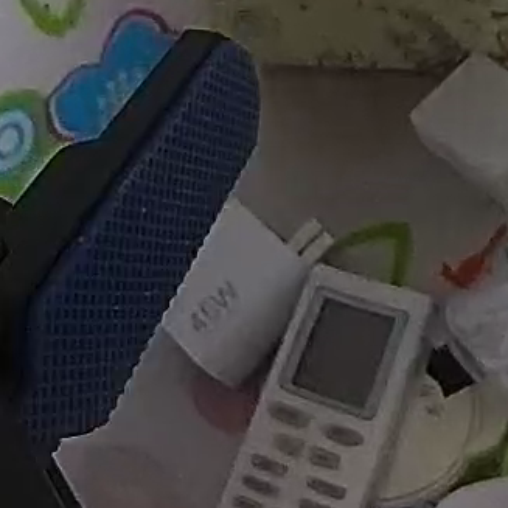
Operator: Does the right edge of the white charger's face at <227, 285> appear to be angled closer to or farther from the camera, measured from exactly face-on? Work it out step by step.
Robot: Normal (right, down, forward): (-0.38, -0.36, -0.85)
Result: closer to the camera
